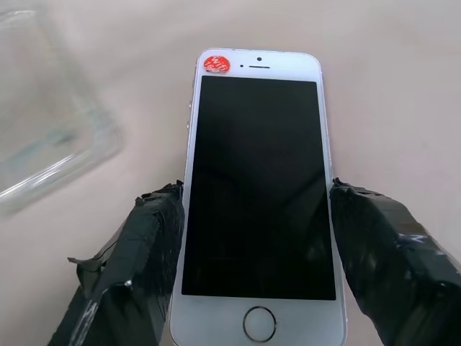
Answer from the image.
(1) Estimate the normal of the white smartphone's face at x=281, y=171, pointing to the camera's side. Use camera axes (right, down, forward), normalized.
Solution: [-0.01, -0.40, -0.92]
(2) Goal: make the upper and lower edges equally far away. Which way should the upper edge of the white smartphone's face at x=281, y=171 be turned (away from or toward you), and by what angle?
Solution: turn it 24 degrees toward me
